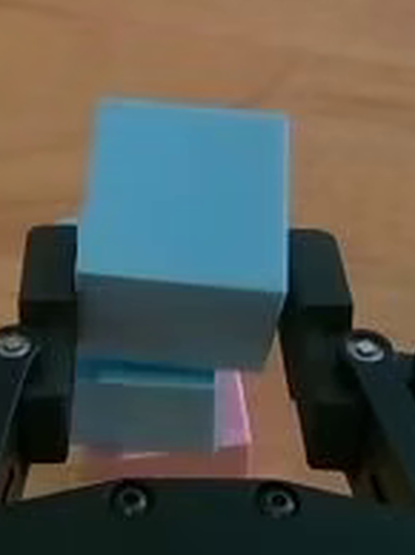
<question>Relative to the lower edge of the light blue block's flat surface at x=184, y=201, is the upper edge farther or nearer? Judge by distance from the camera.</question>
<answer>farther</answer>
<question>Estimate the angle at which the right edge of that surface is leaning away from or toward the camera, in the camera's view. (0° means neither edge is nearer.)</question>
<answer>5° away from the camera</answer>
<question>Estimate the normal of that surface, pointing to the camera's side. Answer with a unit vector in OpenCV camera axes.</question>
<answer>(0.10, -0.42, -0.90)</answer>
